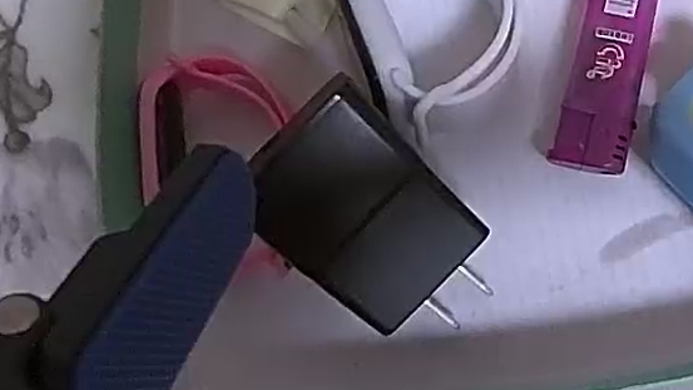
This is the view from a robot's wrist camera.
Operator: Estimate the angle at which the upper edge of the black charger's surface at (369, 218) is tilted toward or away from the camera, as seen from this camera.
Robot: 15° toward the camera
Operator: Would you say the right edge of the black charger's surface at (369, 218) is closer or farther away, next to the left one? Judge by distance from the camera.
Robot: farther away
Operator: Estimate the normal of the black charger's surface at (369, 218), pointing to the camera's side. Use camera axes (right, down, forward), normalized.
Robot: [0.12, 0.23, -0.97]
